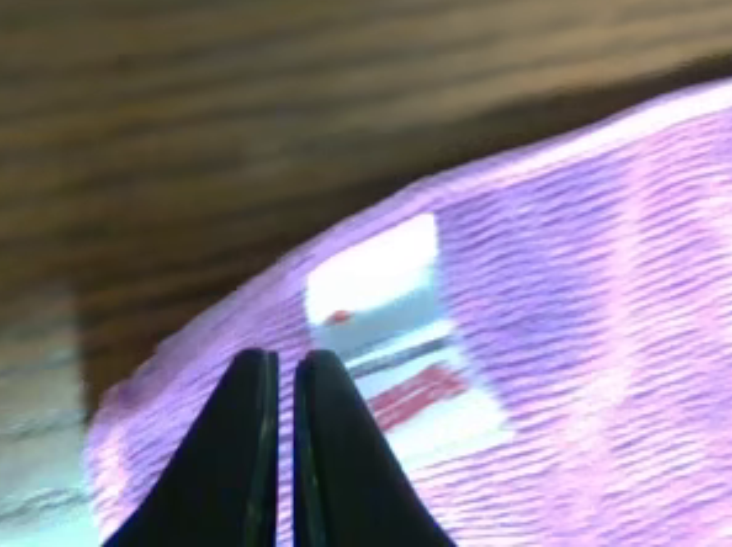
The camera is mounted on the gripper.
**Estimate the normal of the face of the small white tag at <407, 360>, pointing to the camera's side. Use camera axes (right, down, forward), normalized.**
x=0.36, y=0.20, z=-0.91

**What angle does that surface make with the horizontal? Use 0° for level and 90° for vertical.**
1 deg

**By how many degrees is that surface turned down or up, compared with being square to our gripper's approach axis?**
up by 26 deg

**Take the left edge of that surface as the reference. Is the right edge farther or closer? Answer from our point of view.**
farther

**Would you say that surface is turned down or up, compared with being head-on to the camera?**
down

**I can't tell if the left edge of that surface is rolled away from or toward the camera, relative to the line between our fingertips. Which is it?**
toward

